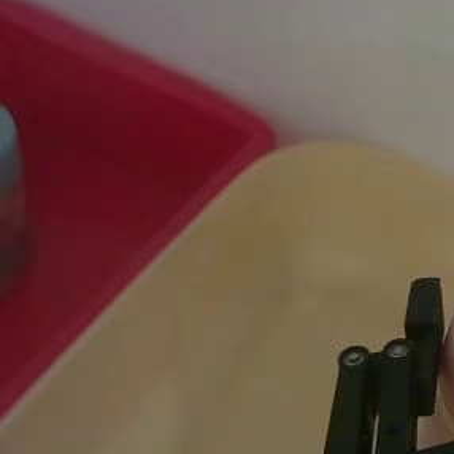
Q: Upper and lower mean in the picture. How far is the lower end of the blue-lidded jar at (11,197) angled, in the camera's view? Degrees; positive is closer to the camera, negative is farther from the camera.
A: -45
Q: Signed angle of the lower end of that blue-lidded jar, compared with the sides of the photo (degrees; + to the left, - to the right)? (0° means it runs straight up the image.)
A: -2
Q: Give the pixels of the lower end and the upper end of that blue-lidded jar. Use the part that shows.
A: (14,288) and (8,107)
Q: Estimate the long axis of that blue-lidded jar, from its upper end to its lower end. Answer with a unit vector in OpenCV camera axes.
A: [-0.13, 0.68, 0.72]
